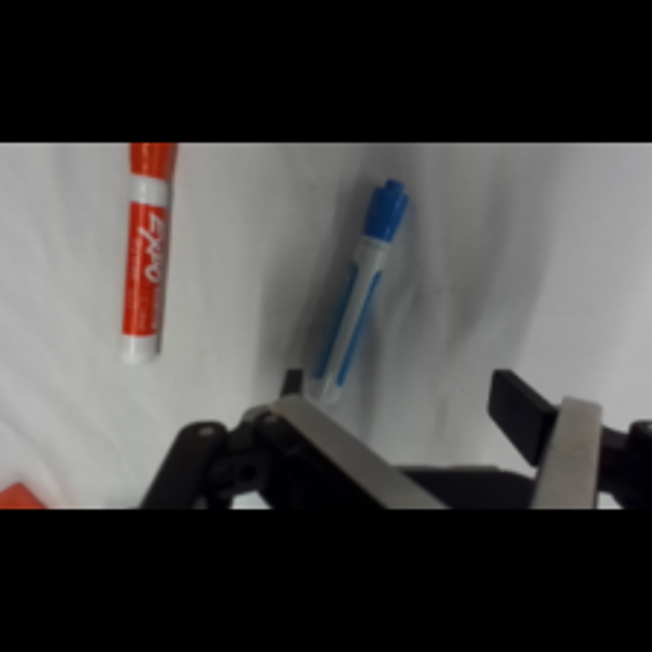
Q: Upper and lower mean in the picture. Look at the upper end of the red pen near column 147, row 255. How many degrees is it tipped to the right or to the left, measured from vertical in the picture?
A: 3 degrees right.
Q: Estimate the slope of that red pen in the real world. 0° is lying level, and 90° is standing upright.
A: 3 degrees.
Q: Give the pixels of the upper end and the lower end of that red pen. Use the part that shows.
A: column 154, row 138 and column 140, row 362
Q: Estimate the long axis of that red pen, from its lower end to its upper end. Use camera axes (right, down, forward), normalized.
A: (0.16, -0.97, -0.19)
